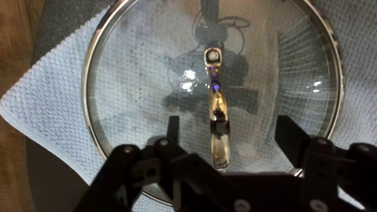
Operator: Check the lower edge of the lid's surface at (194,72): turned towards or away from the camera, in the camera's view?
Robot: Away from the camera
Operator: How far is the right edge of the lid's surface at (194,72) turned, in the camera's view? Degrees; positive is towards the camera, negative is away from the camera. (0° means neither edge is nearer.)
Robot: 0
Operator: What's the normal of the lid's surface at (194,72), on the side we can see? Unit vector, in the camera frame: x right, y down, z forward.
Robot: [-0.02, 0.33, -0.95]
